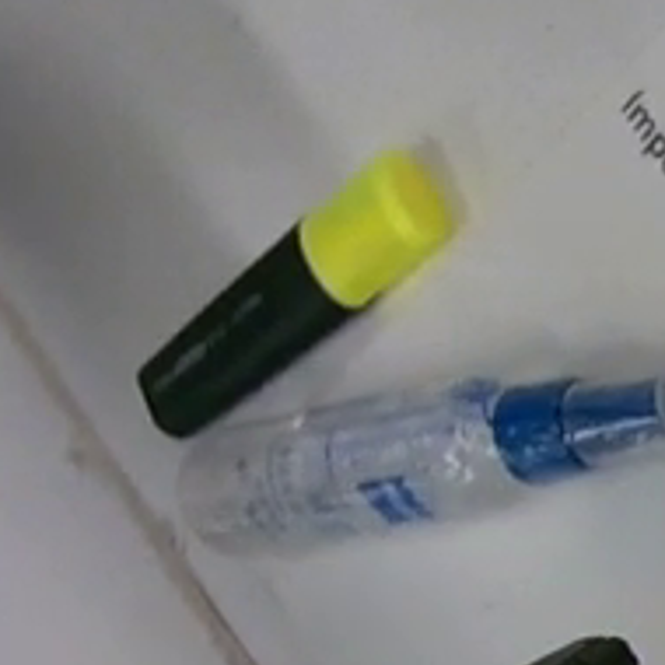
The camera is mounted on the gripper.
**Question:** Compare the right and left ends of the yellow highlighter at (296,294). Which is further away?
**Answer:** Left

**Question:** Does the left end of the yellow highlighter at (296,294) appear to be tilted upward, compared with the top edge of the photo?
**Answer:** No

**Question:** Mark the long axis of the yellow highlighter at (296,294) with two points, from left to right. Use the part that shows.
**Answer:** (146,415) and (436,181)

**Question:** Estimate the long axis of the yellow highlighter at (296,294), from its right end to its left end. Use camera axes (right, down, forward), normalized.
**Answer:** [-0.58, 0.51, 0.64]

